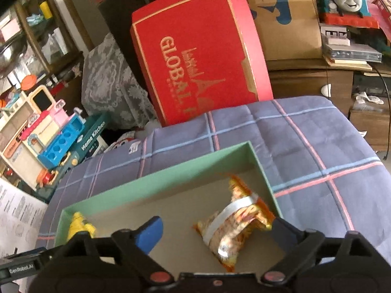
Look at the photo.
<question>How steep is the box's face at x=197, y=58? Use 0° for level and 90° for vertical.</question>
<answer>73°</answer>
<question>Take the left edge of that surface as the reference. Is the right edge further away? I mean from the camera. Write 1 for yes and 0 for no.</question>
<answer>0</answer>
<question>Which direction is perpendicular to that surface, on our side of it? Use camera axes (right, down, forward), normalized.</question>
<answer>(-0.22, 0.43, -0.88)</answer>
